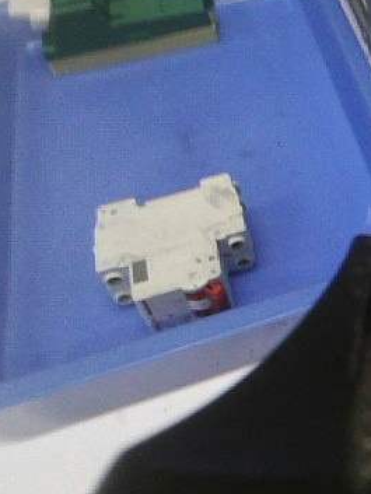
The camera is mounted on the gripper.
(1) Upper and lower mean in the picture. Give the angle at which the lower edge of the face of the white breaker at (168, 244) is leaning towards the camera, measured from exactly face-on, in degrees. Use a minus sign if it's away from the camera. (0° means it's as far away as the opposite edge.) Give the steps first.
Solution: Normal (right, down, forward): x=-0.23, y=-0.54, z=-0.81
Result: 34
